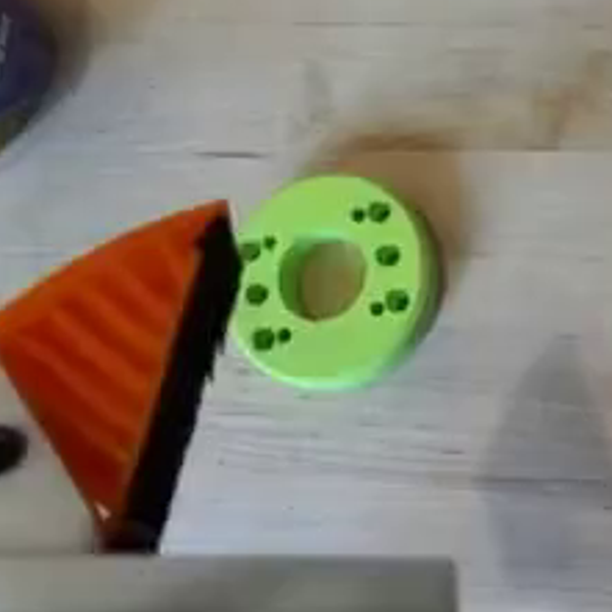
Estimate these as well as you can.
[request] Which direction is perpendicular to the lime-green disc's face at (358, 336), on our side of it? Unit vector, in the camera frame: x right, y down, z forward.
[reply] x=-0.36, y=-0.24, z=-0.90
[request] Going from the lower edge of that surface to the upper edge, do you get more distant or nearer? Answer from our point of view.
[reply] more distant
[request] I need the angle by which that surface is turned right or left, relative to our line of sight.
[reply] 19 degrees left
